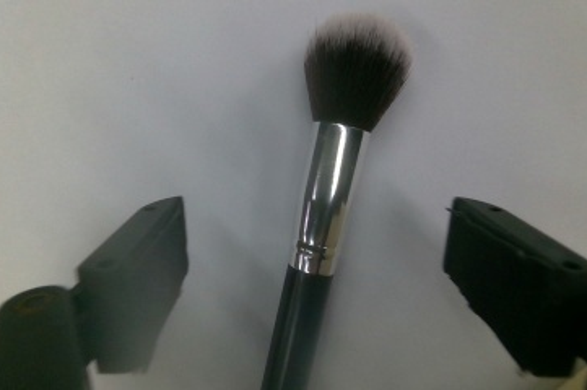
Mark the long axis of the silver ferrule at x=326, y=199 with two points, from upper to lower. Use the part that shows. x=342, y=124 and x=311, y=273
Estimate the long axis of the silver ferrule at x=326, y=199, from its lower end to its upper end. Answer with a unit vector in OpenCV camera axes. [0.19, -0.97, -0.13]
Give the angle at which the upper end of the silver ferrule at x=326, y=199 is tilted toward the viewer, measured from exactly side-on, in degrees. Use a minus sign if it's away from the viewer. 8
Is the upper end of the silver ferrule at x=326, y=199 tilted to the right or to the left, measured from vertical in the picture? To the right.
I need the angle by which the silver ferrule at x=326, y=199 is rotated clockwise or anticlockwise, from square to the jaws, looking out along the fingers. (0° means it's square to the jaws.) Clockwise by 11 degrees.
